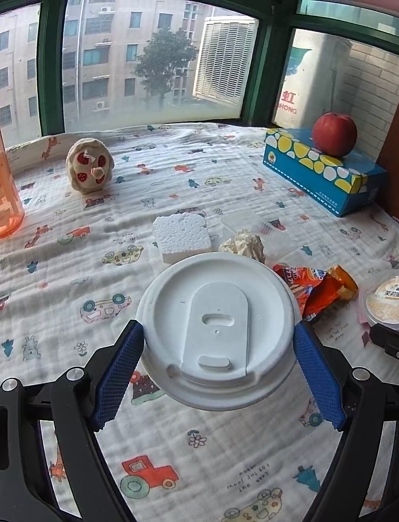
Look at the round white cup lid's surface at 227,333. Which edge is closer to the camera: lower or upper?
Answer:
lower
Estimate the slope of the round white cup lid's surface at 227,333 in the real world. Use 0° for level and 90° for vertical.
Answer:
10°
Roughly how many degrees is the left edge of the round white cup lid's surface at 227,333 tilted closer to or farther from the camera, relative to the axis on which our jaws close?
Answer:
farther by 1°
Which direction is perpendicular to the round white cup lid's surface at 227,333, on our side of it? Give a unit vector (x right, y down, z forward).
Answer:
[-0.06, -0.60, -0.80]
